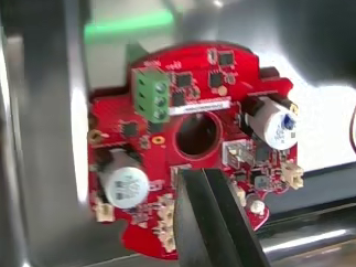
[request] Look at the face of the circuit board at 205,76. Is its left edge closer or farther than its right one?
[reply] closer
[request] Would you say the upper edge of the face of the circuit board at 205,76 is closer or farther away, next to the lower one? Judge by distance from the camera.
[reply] closer
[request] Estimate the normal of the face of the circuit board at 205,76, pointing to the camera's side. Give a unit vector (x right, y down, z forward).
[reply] x=0.38, y=0.38, z=-0.84
